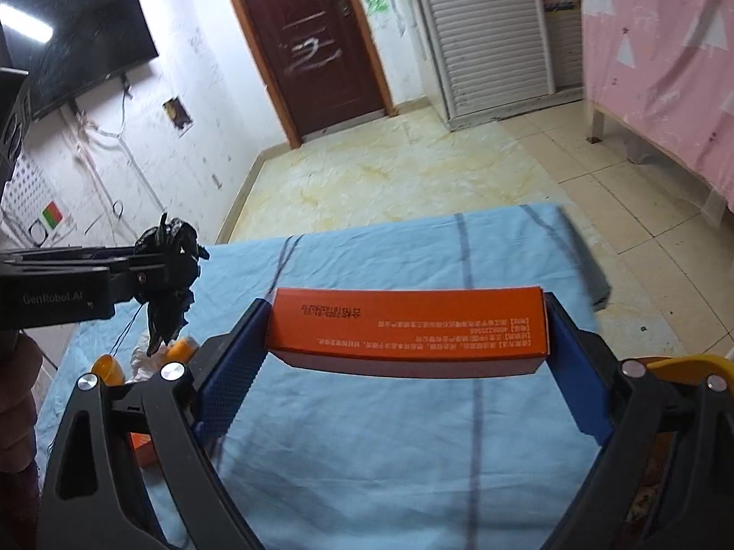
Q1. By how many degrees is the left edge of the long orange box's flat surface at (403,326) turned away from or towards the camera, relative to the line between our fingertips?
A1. Away from the camera by 9°

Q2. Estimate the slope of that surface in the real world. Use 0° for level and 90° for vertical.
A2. 16°

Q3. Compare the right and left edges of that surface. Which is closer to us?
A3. The right edge

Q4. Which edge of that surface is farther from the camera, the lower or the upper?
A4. The upper edge

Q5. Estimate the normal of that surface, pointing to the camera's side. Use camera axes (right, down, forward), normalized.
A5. x=-0.23, y=-0.45, z=-0.86

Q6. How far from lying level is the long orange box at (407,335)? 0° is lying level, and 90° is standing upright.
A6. 9°

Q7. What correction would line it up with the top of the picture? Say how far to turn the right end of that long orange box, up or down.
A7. Turn it up by 2°

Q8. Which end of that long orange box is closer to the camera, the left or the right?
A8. The right end

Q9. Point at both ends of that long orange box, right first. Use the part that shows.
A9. (548,333) and (267,322)

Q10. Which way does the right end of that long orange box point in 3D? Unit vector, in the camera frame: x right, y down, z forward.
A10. x=0.96, y=0.03, z=-0.26

